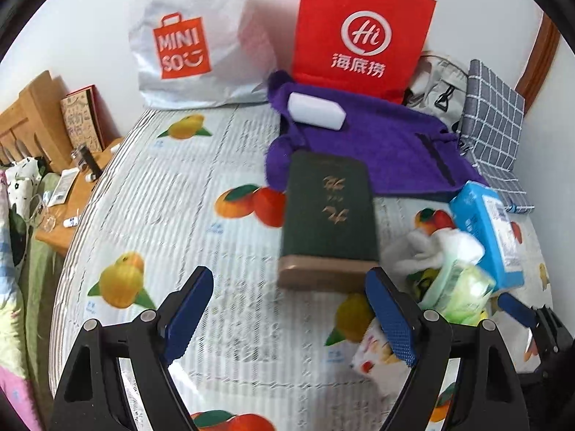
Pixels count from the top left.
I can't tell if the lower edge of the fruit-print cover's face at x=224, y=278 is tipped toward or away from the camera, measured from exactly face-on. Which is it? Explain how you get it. Normal (right, down, forward): [0.11, -0.52, -0.85]
Result: Toward
